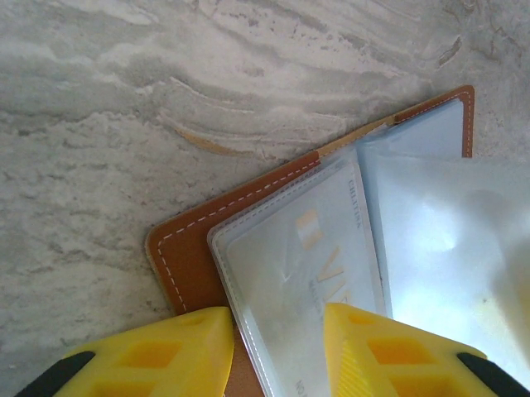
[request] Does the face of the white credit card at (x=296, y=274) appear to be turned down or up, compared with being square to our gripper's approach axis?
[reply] Up.
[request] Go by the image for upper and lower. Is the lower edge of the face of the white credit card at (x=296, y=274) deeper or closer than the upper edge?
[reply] Deeper.
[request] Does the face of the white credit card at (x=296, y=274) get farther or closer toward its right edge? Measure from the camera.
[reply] Farther.
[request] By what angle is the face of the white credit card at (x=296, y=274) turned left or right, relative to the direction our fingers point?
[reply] Right by 41°.
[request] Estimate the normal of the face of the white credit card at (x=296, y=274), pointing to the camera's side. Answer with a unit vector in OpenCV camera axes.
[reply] [0.61, 0.09, -0.79]
